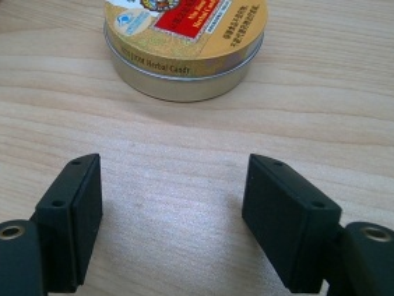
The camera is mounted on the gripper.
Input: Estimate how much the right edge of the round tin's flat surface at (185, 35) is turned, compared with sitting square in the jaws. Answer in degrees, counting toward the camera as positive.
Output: 1
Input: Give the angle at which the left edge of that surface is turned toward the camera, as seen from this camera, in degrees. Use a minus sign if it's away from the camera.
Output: 7
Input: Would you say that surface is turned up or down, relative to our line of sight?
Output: up
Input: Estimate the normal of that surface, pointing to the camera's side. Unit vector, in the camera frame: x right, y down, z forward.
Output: (0.12, -0.52, -0.84)
